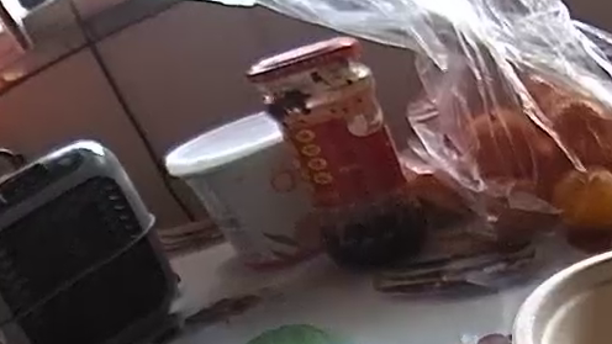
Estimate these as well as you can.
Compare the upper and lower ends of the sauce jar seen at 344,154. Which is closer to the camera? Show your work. Ends: upper 298,47; lower 386,264
Axis, lower to upper (right, down, forward): [-0.34, -0.91, -0.22]
Result: Upper.
